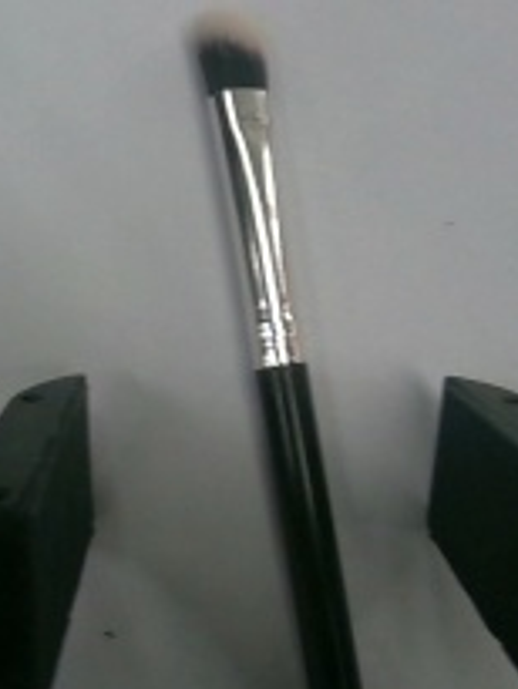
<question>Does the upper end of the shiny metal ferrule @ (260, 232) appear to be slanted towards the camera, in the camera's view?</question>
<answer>No.</answer>
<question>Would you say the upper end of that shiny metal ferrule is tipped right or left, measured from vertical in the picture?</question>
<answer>Left.</answer>
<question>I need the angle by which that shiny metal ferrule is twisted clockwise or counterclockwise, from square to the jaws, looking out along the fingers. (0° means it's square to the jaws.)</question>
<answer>9° counterclockwise.</answer>
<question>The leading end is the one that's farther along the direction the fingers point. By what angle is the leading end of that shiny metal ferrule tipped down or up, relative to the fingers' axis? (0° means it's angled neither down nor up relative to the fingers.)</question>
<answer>71° up.</answer>
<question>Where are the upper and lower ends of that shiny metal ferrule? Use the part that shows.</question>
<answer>(237, 88) and (280, 365)</answer>
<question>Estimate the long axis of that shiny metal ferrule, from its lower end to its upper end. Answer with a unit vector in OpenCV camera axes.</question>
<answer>x=-0.15, y=-0.98, z=0.08</answer>
